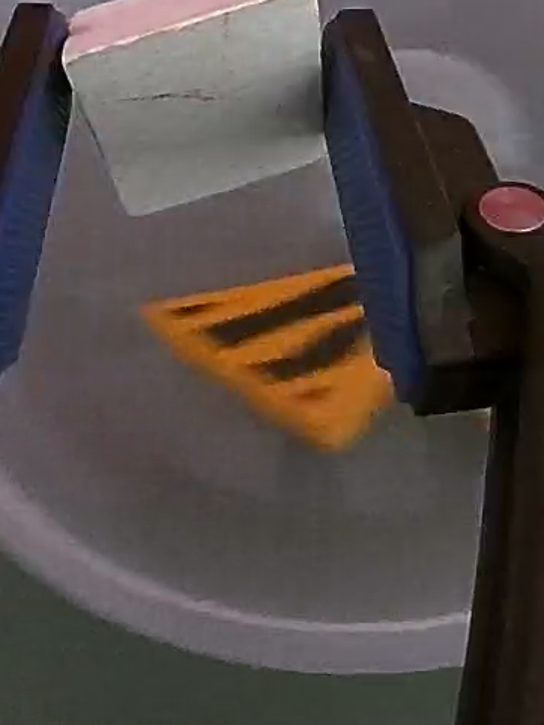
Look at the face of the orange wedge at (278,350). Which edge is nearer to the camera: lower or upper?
The lower edge.

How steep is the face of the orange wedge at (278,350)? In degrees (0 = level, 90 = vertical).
1°.

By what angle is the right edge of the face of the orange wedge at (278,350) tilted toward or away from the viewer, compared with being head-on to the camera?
Toward the viewer by 11°.

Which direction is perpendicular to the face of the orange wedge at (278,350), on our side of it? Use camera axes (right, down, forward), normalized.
[-0.19, -0.29, -0.94]

